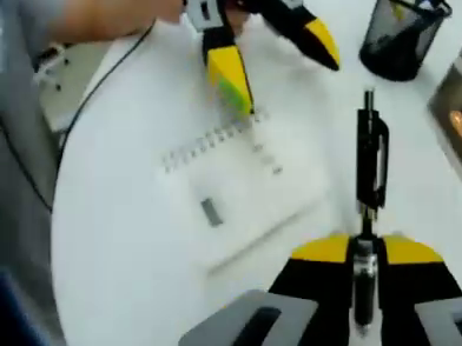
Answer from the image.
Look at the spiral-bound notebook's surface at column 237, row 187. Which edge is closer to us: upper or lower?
Lower.

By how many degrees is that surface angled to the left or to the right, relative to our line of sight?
Left by 10°.

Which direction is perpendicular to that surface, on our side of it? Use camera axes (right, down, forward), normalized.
(-0.17, -0.47, -0.87)

